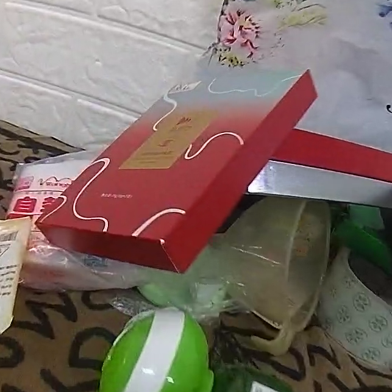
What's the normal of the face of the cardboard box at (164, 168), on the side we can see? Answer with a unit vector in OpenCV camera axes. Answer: x=-0.41, y=-0.73, z=-0.55
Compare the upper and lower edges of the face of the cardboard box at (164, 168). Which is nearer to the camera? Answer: the lower edge
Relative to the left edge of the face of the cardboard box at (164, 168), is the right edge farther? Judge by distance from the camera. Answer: no
